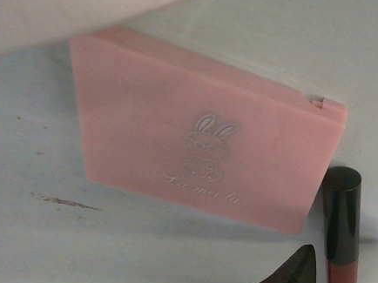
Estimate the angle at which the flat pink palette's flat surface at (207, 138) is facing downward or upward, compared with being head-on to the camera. Down by 33°
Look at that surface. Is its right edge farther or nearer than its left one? Nearer
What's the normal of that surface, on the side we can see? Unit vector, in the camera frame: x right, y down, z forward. [-0.31, 0.54, -0.78]
